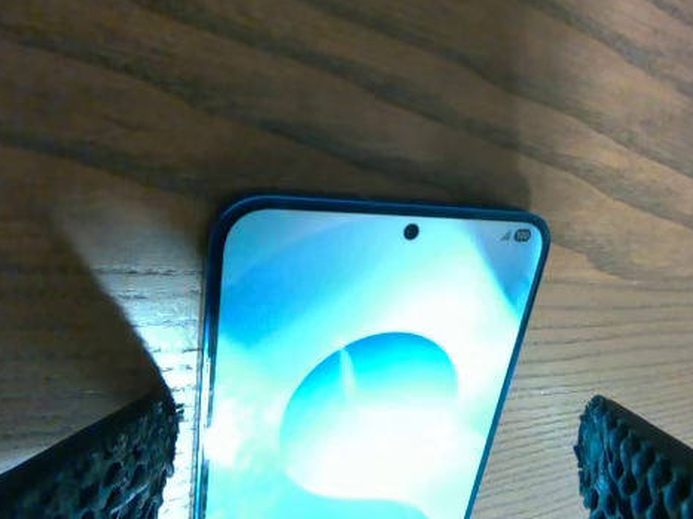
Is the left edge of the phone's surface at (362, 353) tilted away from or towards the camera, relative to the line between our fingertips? Towards the camera
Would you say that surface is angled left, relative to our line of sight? No
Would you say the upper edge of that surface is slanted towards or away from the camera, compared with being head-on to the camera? Towards the camera
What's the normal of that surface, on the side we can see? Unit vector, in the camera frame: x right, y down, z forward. x=0.35, y=0.37, z=-0.86
